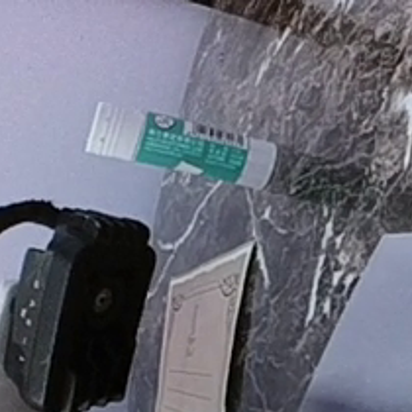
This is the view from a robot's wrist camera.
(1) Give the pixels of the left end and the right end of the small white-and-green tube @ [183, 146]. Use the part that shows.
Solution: [91, 127] and [274, 168]
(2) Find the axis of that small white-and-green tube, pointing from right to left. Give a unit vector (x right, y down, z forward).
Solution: (-0.95, -0.21, -0.22)
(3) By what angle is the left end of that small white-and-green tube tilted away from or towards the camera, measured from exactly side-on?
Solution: 10° towards
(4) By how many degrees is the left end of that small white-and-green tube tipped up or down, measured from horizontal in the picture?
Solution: 12° up
